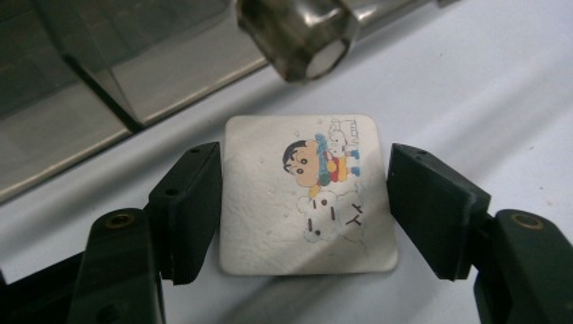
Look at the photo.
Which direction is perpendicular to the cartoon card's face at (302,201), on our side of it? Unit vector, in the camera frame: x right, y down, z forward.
x=0.01, y=-0.34, z=-0.94
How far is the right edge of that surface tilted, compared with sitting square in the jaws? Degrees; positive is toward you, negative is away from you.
-1
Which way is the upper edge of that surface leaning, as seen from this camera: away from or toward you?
Away.
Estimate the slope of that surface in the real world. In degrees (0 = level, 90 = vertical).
1 deg.
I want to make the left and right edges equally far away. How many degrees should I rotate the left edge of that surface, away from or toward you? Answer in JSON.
{"turn": "away", "degrees": 3}
